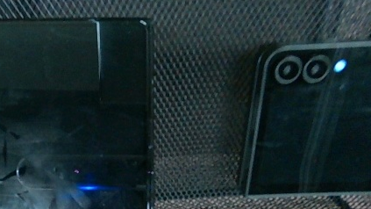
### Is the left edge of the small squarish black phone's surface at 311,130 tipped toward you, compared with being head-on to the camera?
yes

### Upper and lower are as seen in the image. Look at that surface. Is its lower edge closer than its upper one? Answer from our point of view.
no

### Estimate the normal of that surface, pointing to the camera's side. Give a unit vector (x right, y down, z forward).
(0.19, 0.29, -0.94)

